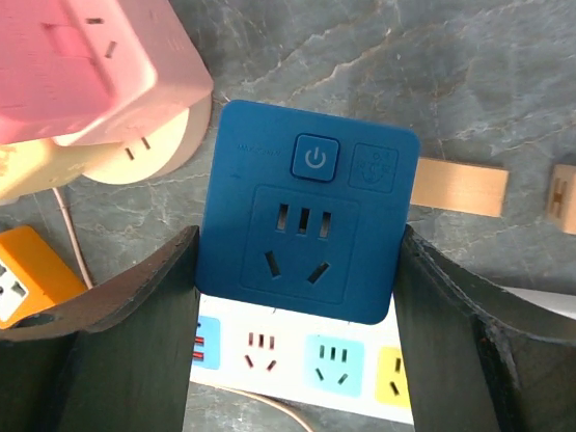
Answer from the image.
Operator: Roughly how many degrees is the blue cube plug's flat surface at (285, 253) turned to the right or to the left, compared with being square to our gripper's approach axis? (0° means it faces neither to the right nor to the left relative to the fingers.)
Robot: 1 deg left.
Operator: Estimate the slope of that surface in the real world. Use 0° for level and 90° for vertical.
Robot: 12 deg.
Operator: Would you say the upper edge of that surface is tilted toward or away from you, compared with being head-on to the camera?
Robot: Toward.
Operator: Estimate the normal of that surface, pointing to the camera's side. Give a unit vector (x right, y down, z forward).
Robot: x=-0.05, y=0.21, z=-0.98
